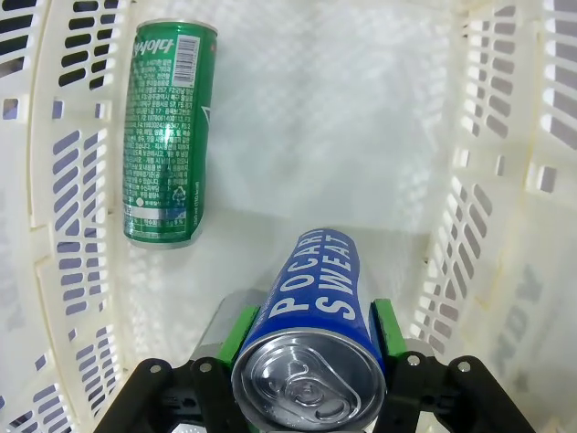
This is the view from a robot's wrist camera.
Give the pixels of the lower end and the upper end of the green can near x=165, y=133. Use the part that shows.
x=161, y=248 and x=179, y=20
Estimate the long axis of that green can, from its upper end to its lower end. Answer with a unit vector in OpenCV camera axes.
[-0.12, 0.96, 0.24]
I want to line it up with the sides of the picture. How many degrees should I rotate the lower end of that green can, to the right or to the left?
Turn it right by 5°.
